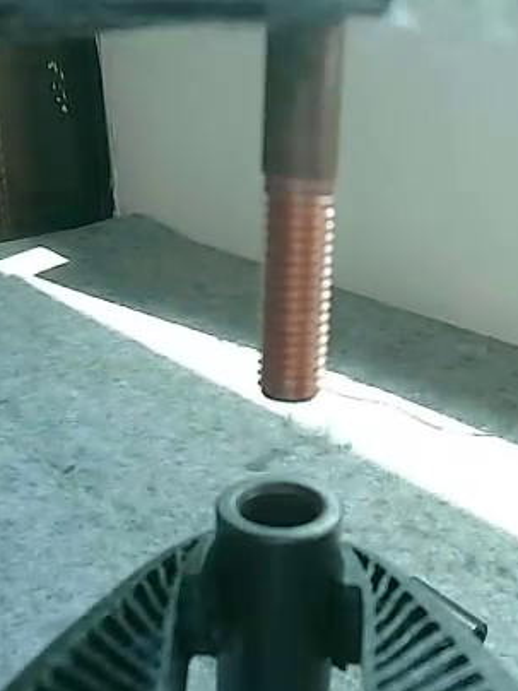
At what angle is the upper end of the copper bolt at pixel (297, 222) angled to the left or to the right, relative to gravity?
3° right
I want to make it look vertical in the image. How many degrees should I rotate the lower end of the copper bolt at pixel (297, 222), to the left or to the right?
Turn it 3° right
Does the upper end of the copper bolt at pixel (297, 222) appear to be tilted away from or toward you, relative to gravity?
Away
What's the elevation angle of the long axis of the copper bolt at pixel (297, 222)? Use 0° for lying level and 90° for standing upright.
80°
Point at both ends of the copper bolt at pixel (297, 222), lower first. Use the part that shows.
(289, 400) and (307, 21)
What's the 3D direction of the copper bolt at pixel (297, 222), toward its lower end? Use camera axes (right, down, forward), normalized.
(-0.04, 0.96, 0.27)
